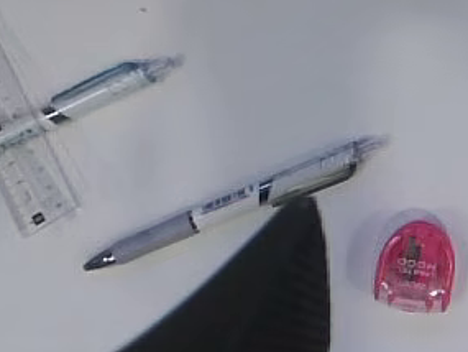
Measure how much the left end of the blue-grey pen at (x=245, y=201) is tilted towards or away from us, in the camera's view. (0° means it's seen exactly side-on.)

14 degrees away

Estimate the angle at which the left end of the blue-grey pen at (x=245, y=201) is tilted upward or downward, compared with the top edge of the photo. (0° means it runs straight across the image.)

22 degrees down

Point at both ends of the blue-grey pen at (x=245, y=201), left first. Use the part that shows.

(x=83, y=266) and (x=386, y=144)

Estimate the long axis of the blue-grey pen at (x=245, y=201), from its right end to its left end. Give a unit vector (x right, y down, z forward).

(-0.90, 0.35, 0.24)

